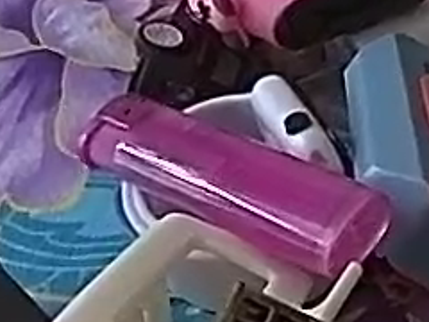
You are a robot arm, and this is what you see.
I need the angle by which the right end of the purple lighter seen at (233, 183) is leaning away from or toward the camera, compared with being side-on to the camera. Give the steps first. Ends: right (377, 251); left (89, 118)
Axis, left to right (right, down, forward): x=0.66, y=0.30, z=-0.69
Result: toward by 43°
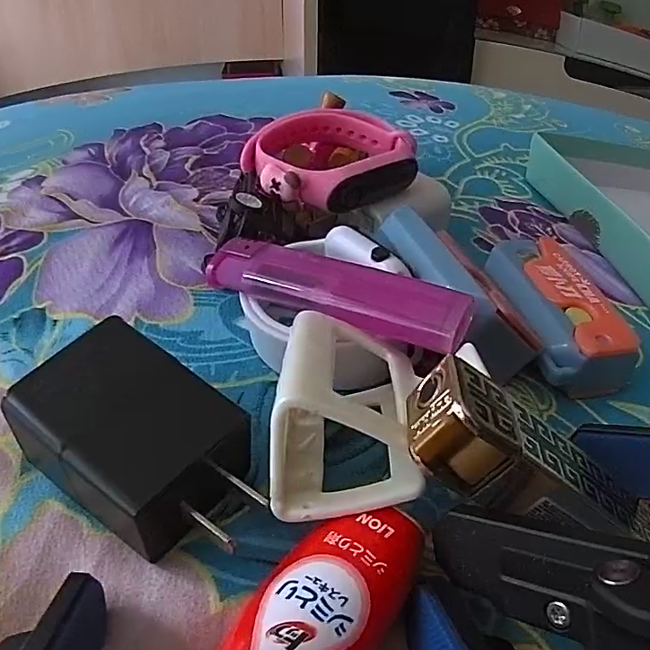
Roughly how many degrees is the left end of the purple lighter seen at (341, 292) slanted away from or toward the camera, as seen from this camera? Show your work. Ends: left (209, 256); right (471, 335)
Axis, right to left (right, down, forward): x=-0.88, y=-0.29, z=0.39
Result: away by 24°
